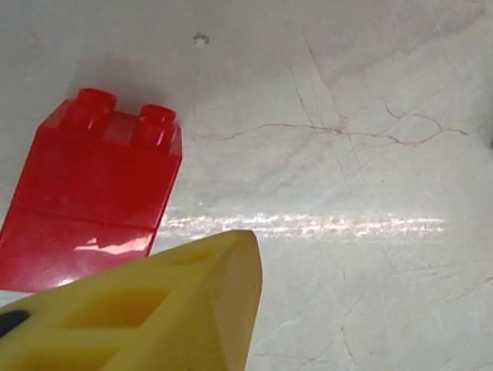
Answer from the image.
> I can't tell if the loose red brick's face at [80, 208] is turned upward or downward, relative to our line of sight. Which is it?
Downward.
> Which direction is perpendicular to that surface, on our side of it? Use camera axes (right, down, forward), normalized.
(0.14, 0.30, -0.94)
